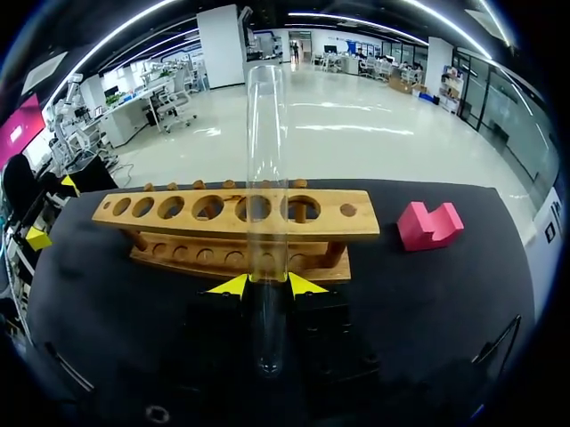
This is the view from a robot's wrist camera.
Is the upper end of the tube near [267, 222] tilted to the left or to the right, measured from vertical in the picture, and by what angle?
0°
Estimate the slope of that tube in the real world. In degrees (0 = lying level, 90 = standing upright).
43°
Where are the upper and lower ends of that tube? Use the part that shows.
[267, 66] and [270, 377]
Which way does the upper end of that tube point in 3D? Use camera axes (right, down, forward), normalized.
x=0.00, y=-1.00, z=-0.06
